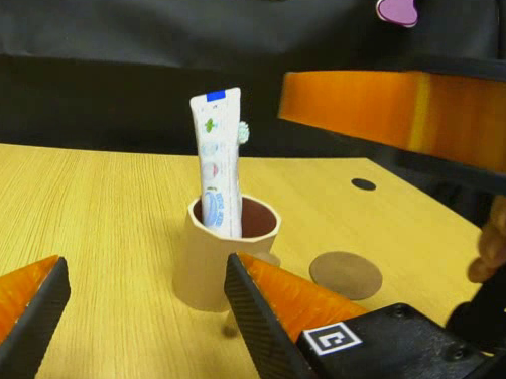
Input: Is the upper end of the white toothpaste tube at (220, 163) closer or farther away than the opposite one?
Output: Closer.
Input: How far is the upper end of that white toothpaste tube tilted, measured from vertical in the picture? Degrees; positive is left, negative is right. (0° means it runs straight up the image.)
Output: 1
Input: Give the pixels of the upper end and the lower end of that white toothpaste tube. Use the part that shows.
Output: (217, 88) and (219, 237)
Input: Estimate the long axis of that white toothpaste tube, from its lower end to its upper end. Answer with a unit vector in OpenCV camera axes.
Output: x=0.01, y=-0.94, z=-0.33
